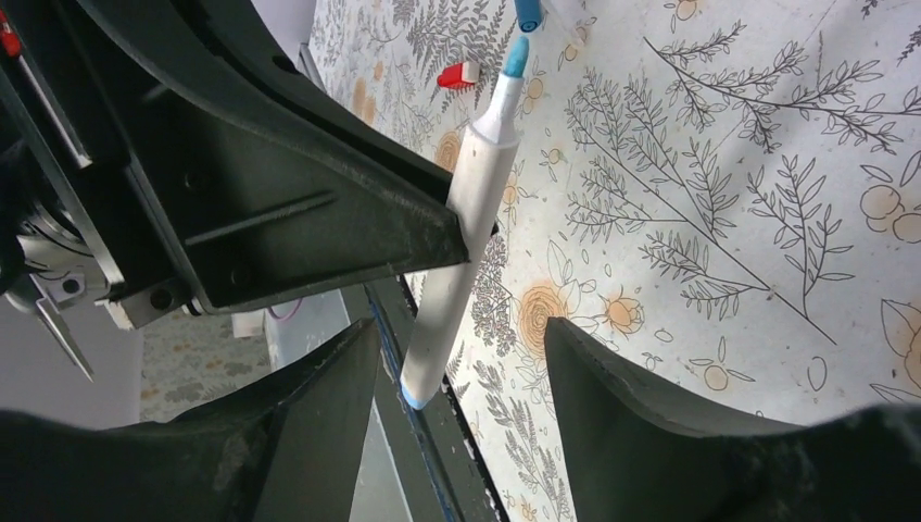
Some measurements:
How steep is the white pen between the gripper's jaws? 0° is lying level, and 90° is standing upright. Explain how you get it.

Ends: lower (416, 409); upper (523, 36)
Axis, upper to lower (right, down, forward): x=-0.24, y=0.81, z=0.54
Up: x=-0.85, y=0.00, z=-0.53
Result: 5°

